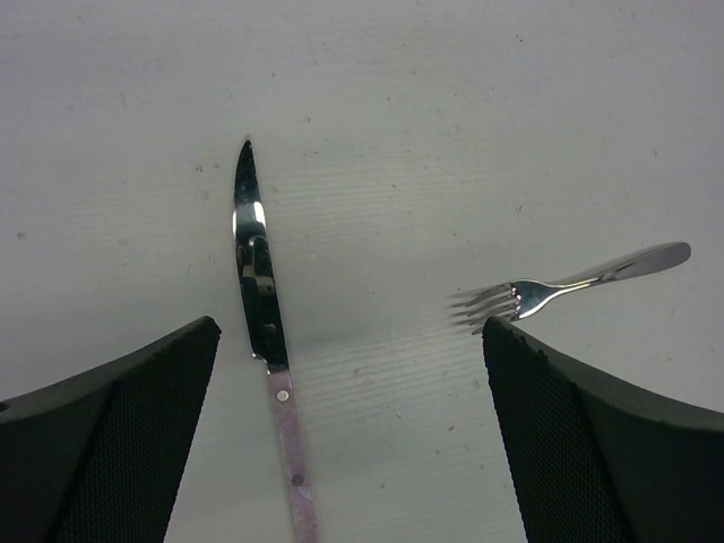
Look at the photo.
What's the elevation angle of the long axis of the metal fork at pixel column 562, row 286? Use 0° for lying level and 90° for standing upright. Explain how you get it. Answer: Ends: right column 691, row 250; left column 454, row 316
Axis, left to right (right, down, forward): [0.96, -0.23, 0.18]
Up: [0.20, 0.03, -0.98]
Result: 0 degrees
